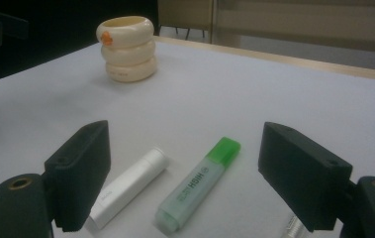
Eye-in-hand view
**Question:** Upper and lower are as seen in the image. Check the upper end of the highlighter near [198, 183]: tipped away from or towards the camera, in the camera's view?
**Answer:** Away.

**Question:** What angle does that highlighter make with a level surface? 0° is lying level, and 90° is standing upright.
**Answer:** 1°.

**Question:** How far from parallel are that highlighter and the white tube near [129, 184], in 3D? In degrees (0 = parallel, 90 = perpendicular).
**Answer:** 7°.

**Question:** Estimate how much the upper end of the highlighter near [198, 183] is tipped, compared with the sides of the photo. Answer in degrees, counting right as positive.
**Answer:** 39

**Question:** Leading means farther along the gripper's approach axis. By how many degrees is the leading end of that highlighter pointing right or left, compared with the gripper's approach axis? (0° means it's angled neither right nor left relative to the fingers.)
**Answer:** 42° right.

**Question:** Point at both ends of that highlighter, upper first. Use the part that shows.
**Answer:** [234, 139] and [160, 230]

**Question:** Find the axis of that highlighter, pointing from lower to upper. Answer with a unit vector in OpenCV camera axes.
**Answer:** (0.57, -0.49, 0.66)

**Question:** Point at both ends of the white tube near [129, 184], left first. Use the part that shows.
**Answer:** [91, 219] and [162, 154]

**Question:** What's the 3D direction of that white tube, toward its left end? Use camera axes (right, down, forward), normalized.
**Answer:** (-0.62, 0.54, -0.57)

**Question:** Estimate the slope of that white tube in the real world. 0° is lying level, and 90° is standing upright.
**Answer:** 4°.

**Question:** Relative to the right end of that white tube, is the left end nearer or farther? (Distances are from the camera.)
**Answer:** Nearer.

